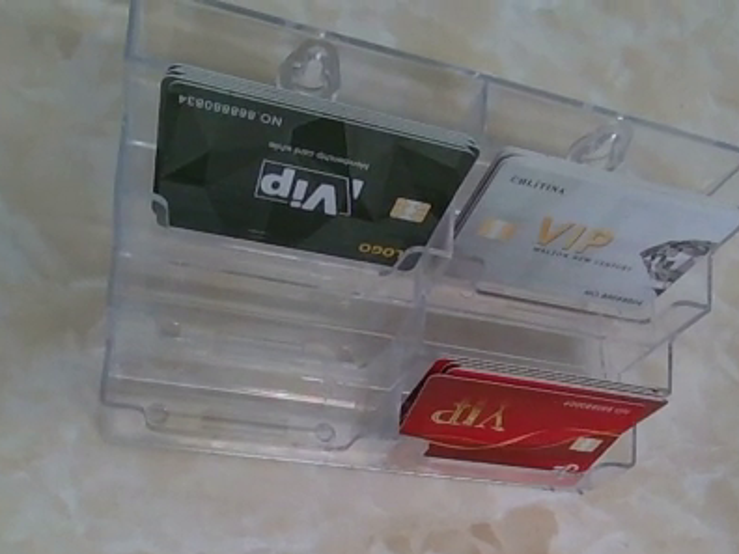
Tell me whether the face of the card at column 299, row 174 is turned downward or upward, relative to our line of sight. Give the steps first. Normal (right, down, forward): x=0.03, y=0.77, z=-0.63
Result: Down
